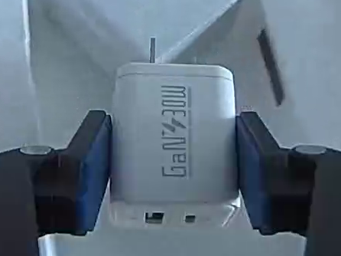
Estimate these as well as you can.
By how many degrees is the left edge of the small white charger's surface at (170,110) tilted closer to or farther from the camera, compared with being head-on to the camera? 2 degrees closer to the camera
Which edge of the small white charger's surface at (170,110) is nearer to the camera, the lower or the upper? The lower edge
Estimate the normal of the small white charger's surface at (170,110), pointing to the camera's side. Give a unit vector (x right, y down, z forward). [0.03, -0.30, -0.95]
